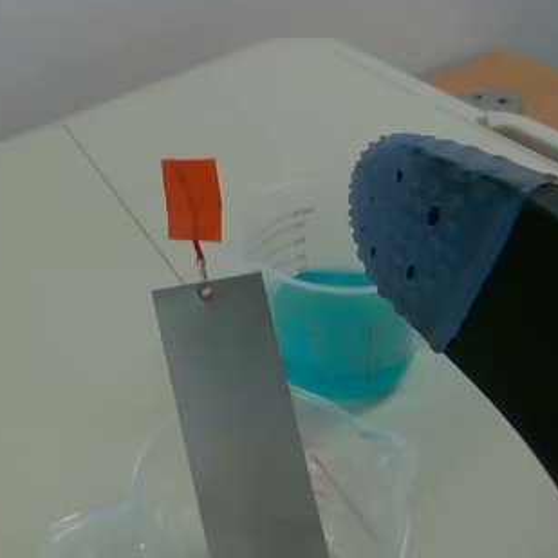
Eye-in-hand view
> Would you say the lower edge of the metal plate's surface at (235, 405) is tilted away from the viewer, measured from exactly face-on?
yes
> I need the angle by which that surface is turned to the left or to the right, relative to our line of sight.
10 degrees right
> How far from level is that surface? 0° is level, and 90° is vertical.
57 degrees
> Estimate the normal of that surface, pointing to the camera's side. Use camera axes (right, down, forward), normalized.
(0.22, 0.16, -0.96)
